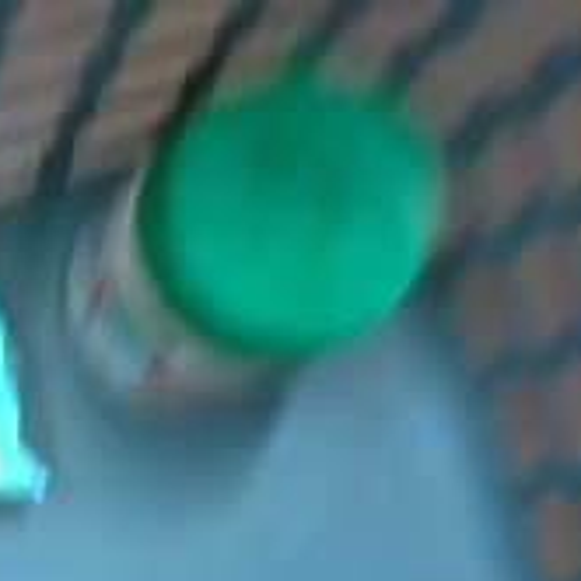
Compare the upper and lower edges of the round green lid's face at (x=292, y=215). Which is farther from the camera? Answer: Upper
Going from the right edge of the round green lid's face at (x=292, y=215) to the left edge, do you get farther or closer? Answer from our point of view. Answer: Closer
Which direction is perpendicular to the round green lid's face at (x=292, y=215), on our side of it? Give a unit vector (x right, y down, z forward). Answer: [0.35, -0.28, -0.89]
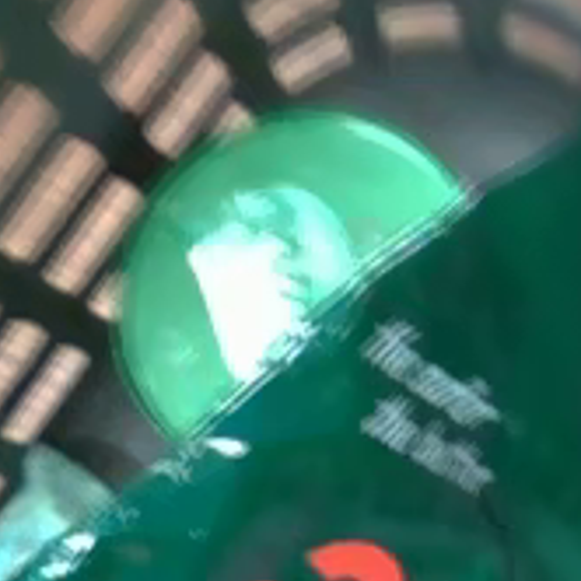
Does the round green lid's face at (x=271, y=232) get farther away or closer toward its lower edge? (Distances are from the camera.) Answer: Closer
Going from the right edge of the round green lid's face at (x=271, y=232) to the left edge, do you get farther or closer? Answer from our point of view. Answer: Farther
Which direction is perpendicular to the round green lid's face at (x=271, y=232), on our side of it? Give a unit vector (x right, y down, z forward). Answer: [-0.22, -0.24, -0.95]
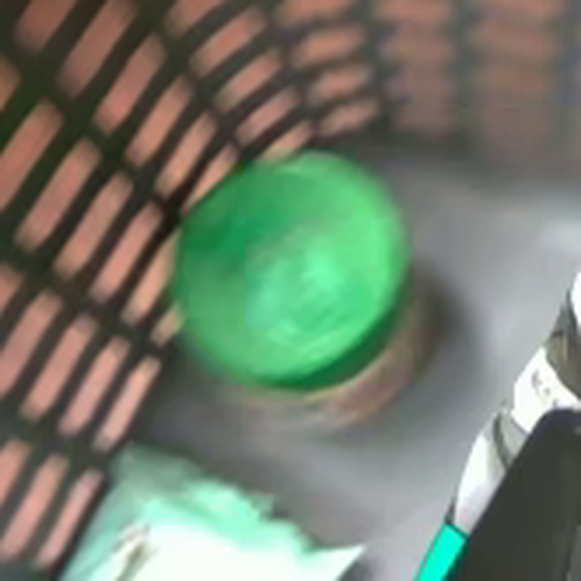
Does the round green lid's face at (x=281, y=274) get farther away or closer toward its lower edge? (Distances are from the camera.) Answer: Closer
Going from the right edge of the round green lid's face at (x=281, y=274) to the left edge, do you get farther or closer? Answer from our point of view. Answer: Farther
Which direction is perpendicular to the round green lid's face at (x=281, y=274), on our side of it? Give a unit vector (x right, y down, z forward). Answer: [-0.24, -0.22, -0.95]
